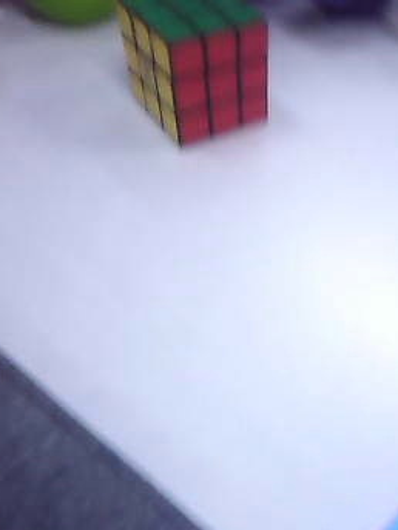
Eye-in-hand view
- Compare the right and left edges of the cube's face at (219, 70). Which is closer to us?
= the left edge
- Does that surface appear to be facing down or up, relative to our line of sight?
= down
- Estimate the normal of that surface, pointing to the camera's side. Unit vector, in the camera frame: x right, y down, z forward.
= x=0.47, y=0.56, z=-0.68
